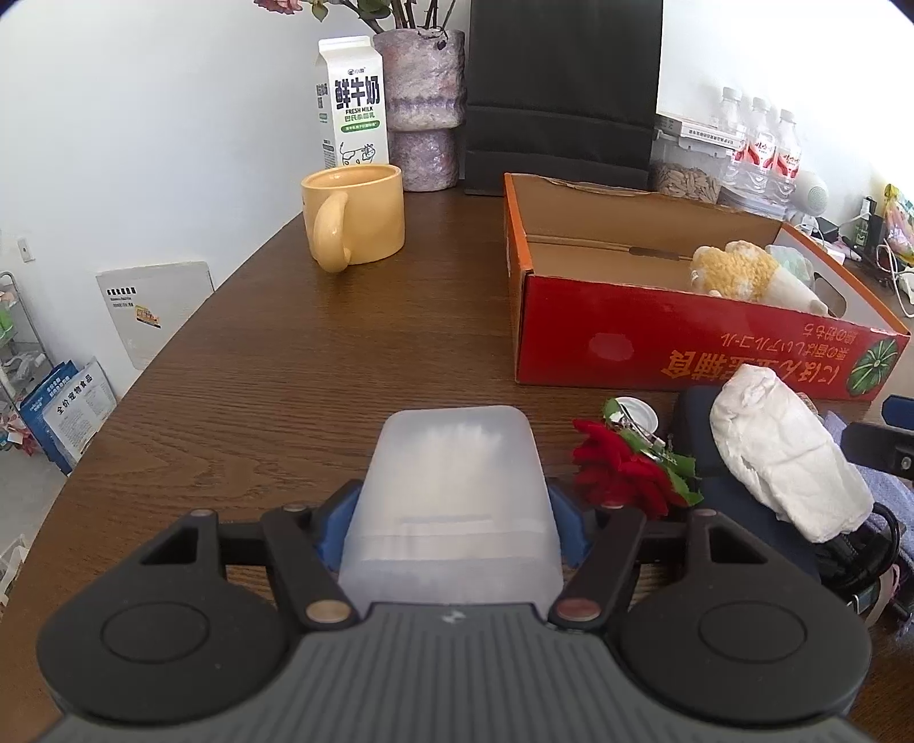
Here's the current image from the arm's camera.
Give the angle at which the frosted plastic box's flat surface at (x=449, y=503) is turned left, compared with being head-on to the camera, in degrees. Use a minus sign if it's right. 3
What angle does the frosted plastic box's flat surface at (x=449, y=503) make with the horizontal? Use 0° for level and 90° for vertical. 8 degrees
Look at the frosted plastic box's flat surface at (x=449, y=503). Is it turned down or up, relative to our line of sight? up
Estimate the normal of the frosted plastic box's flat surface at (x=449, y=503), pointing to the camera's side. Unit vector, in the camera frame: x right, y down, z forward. [-0.03, -0.86, -0.52]
